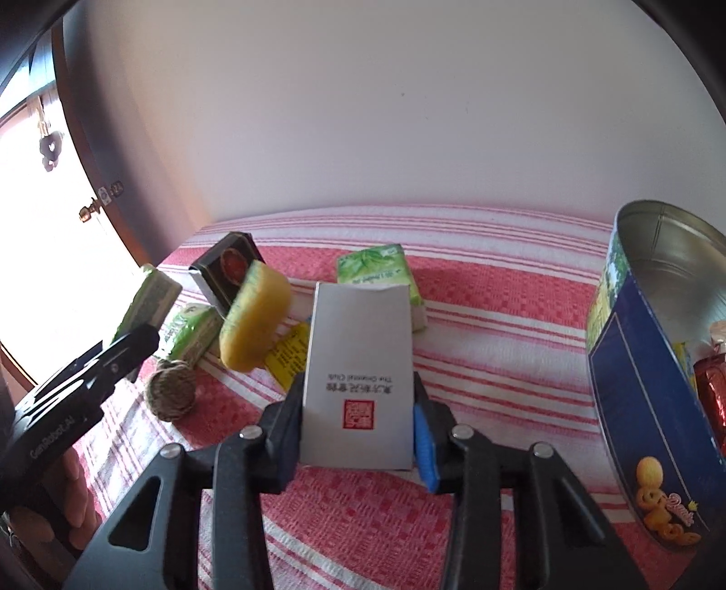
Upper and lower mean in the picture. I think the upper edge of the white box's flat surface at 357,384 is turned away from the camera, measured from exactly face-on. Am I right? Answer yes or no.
yes

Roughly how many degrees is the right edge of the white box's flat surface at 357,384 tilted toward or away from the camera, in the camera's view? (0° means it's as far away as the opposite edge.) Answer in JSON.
{"direction": "away", "degrees": 2}

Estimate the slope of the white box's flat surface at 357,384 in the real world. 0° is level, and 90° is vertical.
26 degrees

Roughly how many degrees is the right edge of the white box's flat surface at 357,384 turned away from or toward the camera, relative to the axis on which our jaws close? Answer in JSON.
{"direction": "away", "degrees": 1}

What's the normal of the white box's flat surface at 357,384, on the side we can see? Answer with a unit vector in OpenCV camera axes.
[0.04, -0.49, -0.87]

